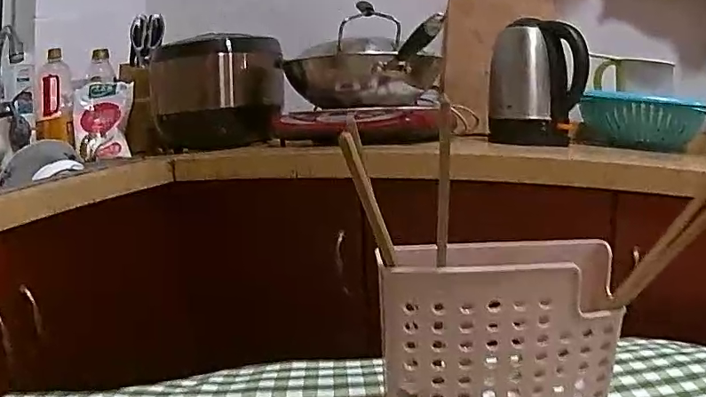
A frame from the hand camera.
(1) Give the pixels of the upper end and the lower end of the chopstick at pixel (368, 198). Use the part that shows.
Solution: (343, 129) and (393, 267)
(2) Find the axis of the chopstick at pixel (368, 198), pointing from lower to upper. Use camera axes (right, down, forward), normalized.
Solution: x=-0.32, y=-0.83, z=-0.46
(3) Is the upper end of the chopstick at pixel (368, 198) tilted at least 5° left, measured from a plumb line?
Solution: yep
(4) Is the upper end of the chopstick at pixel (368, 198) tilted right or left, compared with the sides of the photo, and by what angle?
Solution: left by 20°
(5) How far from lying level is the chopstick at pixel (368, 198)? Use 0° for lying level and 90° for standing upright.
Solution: 65°
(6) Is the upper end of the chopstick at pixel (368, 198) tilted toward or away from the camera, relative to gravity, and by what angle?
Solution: toward by 20°
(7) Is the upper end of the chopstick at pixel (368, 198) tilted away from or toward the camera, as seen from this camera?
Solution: toward
